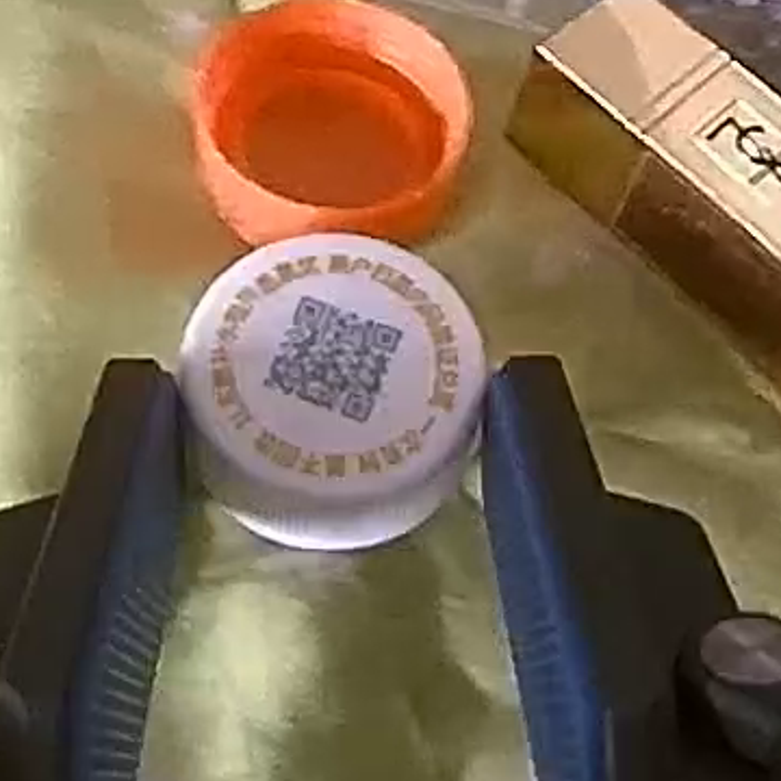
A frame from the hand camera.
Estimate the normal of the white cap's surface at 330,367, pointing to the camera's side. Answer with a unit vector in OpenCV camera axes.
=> [0.05, -0.45, -0.89]
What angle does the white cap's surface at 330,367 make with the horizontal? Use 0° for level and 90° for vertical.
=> 8°
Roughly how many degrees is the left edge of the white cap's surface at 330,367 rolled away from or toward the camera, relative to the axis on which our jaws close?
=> 0°
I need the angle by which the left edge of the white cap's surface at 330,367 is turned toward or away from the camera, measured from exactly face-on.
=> 1° toward the camera
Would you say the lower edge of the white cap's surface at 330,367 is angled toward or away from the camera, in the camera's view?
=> Toward the camera
